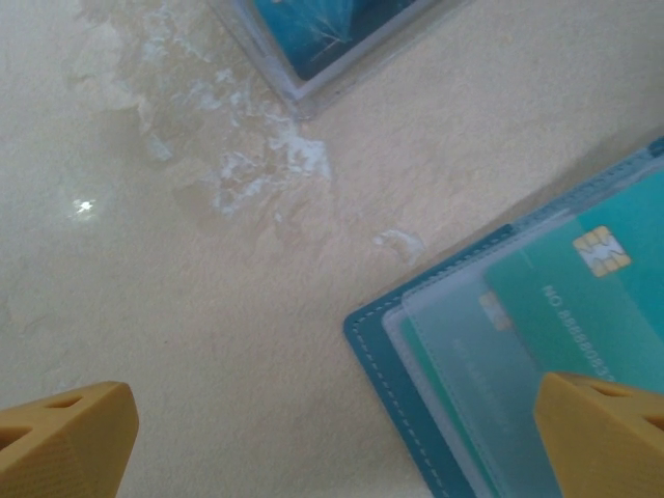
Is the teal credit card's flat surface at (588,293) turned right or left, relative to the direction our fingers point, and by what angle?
24 degrees left
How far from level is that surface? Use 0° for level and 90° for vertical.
14 degrees
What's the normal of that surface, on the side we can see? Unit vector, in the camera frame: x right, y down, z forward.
[-0.36, 0.00, -0.93]
